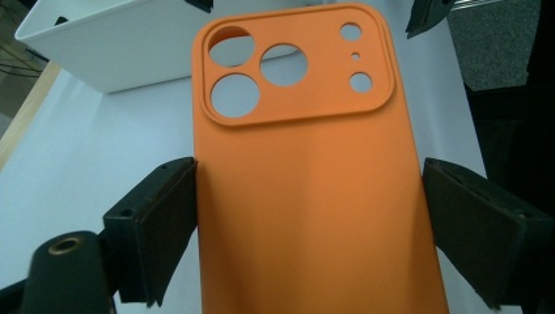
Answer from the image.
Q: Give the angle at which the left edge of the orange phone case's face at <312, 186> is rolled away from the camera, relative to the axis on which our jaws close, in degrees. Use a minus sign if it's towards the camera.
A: 2
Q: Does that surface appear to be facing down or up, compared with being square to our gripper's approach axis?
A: Up
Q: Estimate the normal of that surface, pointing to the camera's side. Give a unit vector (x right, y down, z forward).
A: x=-0.03, y=-0.20, z=-0.98
